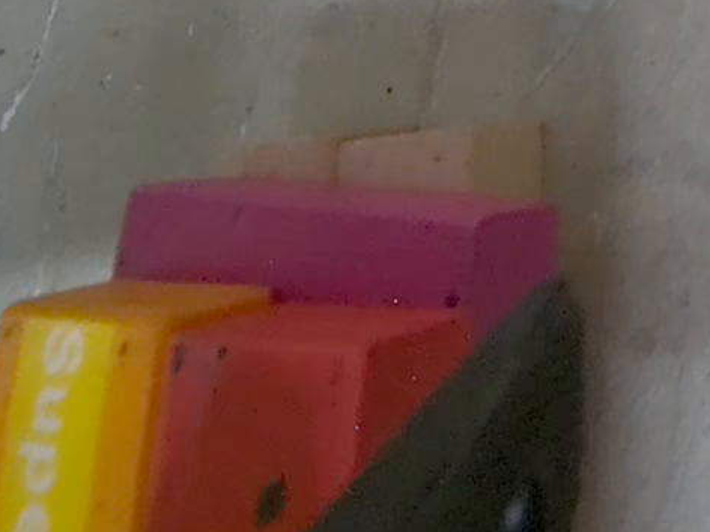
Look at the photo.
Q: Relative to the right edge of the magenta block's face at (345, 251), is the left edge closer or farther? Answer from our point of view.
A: Farther
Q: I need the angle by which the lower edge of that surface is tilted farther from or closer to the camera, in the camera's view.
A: Closer by 1°
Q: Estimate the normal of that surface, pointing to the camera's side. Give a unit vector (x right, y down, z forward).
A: (-0.72, 0.00, -0.69)
